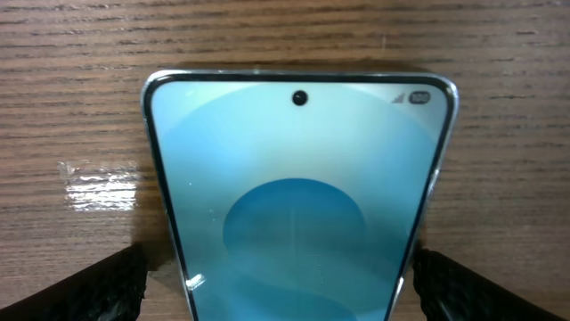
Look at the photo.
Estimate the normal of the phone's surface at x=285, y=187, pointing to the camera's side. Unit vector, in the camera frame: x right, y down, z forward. [0.03, 0.47, -0.88]
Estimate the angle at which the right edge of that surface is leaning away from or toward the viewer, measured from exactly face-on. away by 2 degrees
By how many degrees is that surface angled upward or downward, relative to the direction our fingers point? down by 2 degrees
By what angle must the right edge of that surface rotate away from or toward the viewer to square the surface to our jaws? turn it toward the viewer by 2 degrees
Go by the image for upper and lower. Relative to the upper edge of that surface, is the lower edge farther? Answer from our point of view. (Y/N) Y
